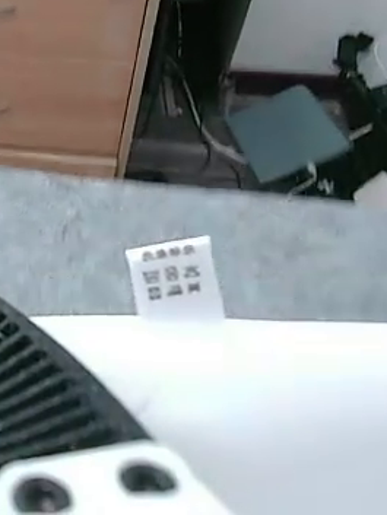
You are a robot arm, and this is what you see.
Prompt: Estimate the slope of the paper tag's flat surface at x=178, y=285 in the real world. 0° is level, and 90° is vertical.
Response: 39 degrees

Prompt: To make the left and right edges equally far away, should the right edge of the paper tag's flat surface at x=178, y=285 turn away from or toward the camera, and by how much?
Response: turn it 17 degrees toward the camera

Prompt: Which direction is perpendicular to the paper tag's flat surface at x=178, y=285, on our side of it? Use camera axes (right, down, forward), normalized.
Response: [0.32, -0.14, -0.94]

